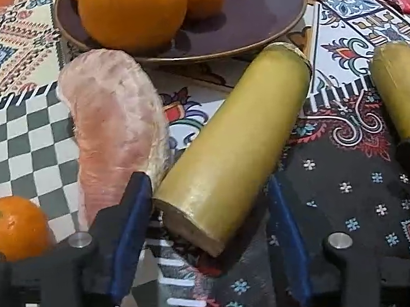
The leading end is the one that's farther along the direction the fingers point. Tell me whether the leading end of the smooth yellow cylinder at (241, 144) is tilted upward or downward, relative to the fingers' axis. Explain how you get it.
Ends: upper (298, 49); lower (180, 236)
Axis, lower to upper (right, down, forward): x=0.51, y=-0.72, z=0.46
Fingers: x=0.01, y=-0.42, z=0.91
Result: upward
